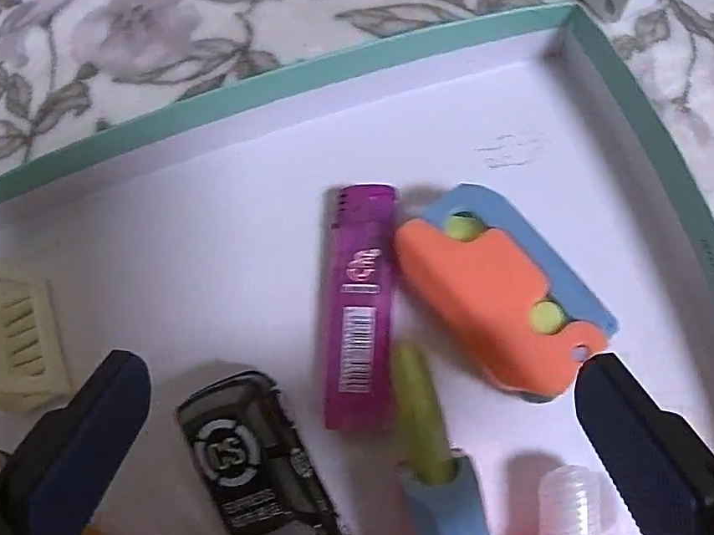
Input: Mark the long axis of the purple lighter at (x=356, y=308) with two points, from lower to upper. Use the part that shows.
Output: (x=350, y=433) and (x=362, y=183)
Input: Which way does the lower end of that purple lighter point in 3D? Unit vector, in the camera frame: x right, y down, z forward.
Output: x=-0.05, y=0.96, z=-0.27
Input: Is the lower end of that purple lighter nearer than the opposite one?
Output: yep
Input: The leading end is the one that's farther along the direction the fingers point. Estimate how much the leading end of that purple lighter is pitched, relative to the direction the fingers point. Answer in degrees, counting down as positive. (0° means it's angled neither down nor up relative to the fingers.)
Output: -52
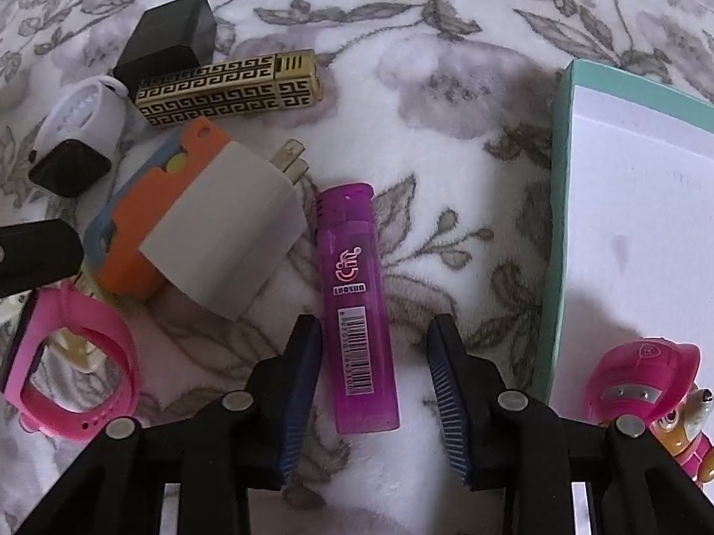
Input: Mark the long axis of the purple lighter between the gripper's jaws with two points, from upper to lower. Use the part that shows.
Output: (x=341, y=184) and (x=370, y=432)
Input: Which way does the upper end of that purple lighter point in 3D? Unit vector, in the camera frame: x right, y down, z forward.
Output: x=-0.11, y=-0.96, z=0.27
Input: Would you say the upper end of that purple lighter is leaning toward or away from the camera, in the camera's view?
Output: away
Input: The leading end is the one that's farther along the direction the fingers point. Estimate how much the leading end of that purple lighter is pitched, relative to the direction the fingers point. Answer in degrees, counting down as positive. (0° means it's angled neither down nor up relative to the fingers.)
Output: -53
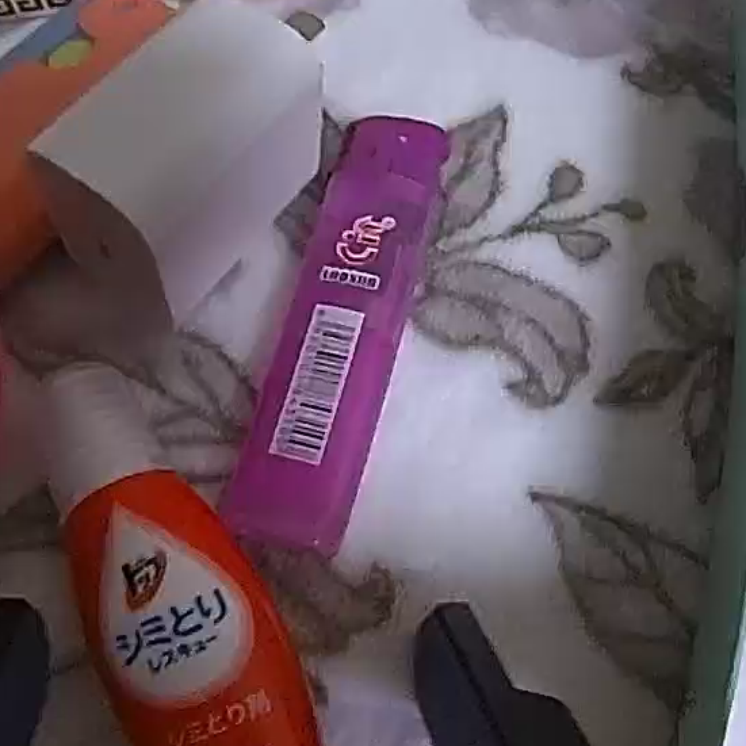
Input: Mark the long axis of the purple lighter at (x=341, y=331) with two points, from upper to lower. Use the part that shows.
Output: (x=403, y=115) and (x=275, y=545)
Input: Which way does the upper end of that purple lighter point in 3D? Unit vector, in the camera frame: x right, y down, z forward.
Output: x=0.26, y=-0.90, z=0.34
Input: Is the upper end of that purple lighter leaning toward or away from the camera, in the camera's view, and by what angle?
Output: away by 24°
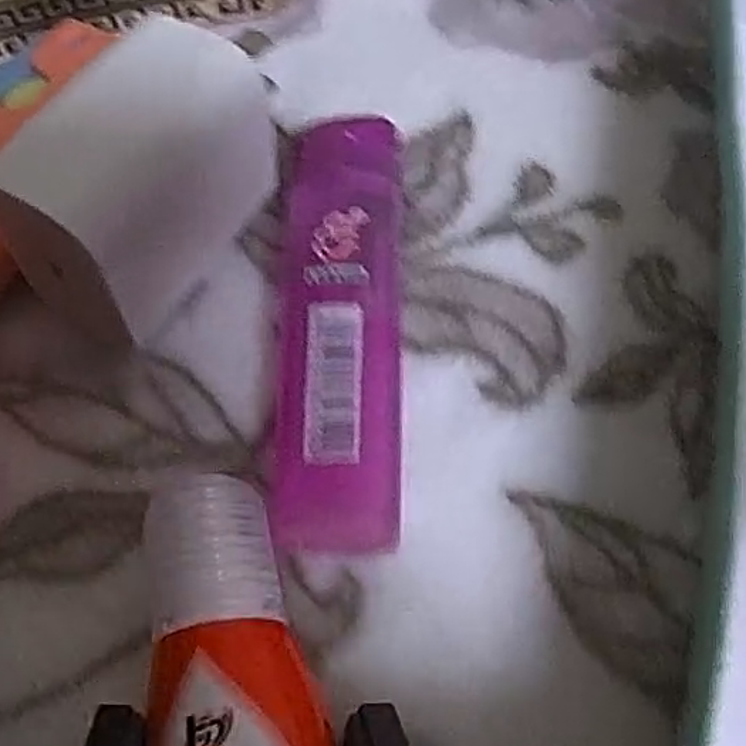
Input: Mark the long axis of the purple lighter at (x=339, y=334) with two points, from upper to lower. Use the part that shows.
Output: (x=341, y=116) and (x=332, y=553)
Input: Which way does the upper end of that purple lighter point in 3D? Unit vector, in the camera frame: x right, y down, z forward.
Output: x=0.01, y=-0.90, z=0.43
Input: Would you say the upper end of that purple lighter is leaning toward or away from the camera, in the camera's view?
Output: away
